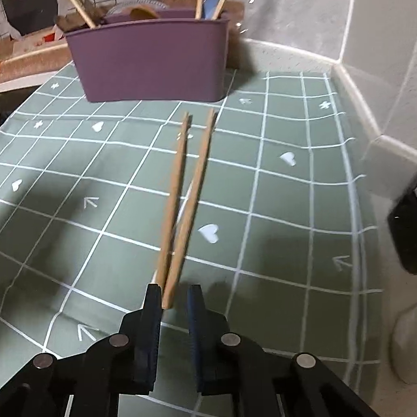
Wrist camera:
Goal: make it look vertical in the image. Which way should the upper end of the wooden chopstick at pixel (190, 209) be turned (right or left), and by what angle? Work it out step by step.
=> Ends: upper (213, 108); lower (165, 309)
Result: Turn it 14° left
